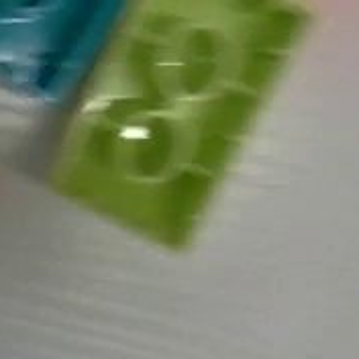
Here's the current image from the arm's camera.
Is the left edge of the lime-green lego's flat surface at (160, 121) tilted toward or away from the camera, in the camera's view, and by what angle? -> toward by 13°
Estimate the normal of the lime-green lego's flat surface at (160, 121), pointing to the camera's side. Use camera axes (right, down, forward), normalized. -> (0.24, 0.23, -0.94)
